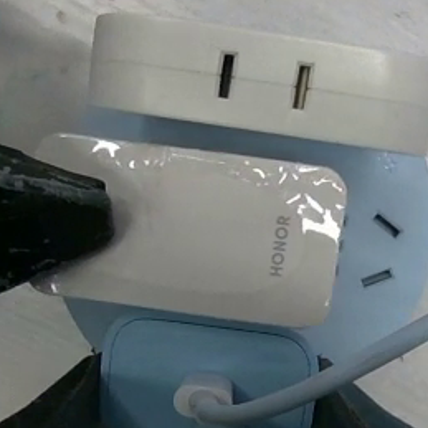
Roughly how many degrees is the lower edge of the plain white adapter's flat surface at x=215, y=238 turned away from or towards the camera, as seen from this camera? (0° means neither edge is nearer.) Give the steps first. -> Normal (right, down, forward): x=-0.04, y=-0.04, z=-1.00
Result: 0°
